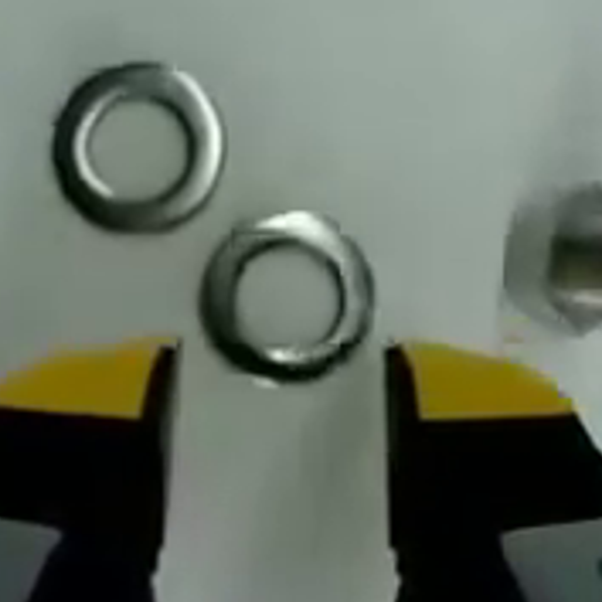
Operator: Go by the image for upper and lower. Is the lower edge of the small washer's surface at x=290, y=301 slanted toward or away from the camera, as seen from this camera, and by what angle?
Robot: 5° away.
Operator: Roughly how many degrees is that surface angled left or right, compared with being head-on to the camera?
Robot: 5° right.
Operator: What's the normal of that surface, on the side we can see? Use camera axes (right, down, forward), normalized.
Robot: x=0.10, y=0.08, z=-0.99
